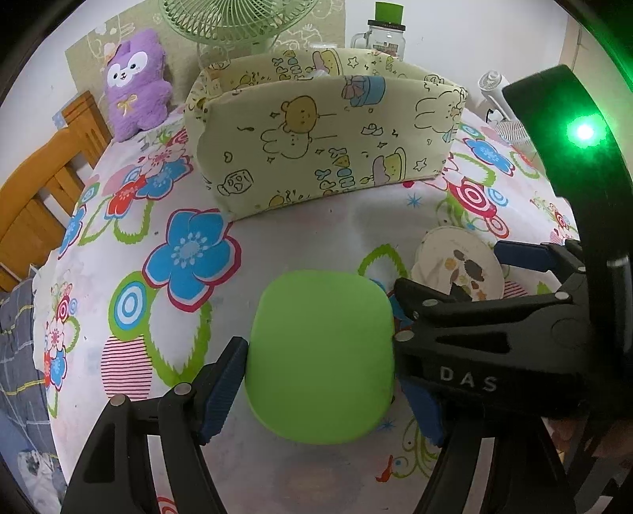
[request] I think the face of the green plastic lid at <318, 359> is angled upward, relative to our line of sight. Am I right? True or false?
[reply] true
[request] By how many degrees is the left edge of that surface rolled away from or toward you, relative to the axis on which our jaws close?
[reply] away by 2 degrees
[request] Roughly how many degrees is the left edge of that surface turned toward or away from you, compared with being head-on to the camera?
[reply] away by 2 degrees
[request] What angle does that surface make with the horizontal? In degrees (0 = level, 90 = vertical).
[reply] 3 degrees
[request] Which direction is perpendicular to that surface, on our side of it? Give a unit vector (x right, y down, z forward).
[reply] x=-0.03, y=-0.58, z=-0.81
